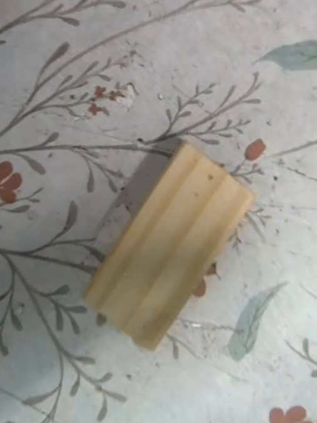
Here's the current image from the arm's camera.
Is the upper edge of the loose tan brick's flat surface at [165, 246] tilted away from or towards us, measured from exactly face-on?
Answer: towards
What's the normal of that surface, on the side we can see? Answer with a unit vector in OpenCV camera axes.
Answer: [-0.01, 0.19, -0.98]
